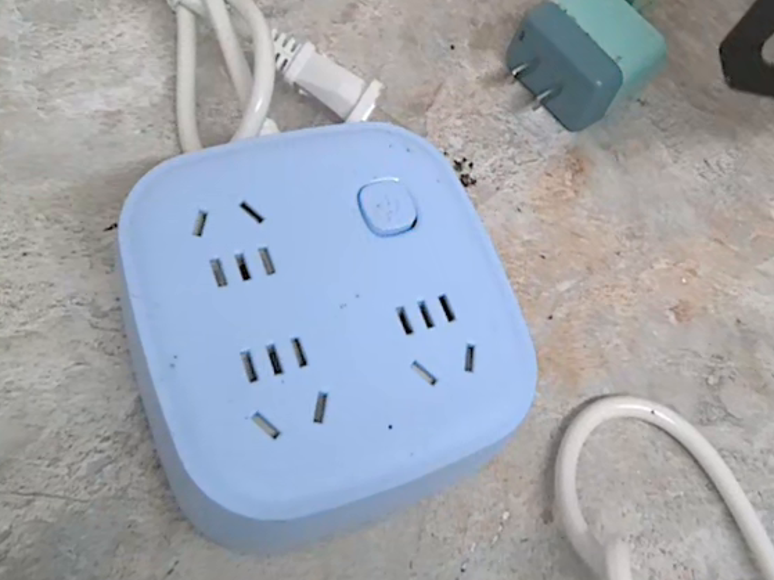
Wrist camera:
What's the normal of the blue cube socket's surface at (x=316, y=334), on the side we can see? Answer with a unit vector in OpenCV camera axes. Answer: (0.24, -0.46, -0.86)
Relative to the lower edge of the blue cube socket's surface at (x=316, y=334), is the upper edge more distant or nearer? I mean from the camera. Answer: more distant
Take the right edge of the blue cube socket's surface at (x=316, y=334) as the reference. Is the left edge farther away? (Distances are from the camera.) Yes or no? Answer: no
